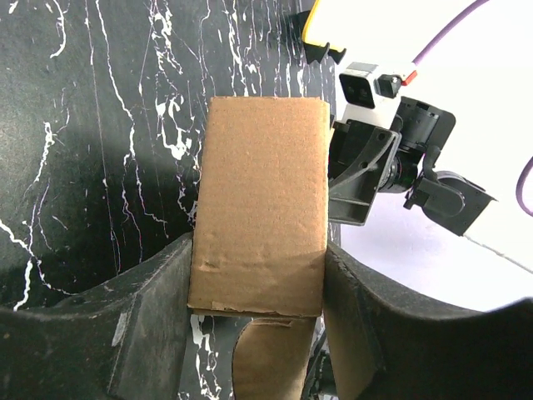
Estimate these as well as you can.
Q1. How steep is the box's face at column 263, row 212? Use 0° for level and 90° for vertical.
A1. 67 degrees

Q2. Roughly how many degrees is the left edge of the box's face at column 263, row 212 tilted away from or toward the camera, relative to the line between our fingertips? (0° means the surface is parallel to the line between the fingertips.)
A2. 1 degree away

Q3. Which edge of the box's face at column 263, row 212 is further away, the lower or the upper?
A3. upper

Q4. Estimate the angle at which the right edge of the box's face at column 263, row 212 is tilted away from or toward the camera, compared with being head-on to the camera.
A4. 1 degree toward

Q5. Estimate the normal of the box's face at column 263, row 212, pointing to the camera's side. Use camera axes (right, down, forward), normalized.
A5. [-0.01, -0.24, -0.97]

